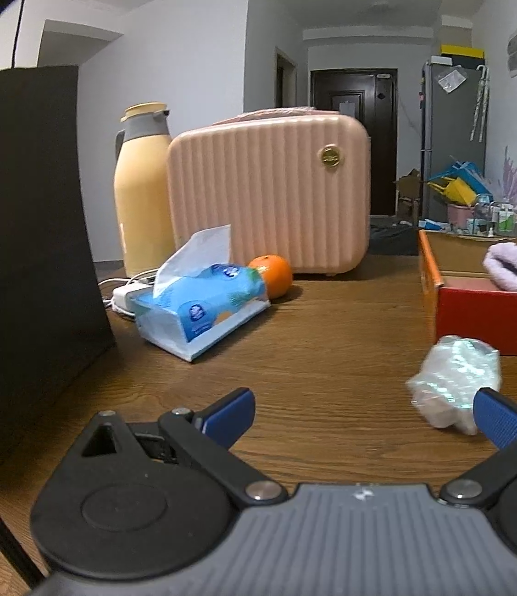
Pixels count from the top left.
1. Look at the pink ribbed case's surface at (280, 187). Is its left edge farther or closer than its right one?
Farther
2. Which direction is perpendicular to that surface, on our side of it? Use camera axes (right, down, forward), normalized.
x=-0.29, y=0.41, z=-0.86
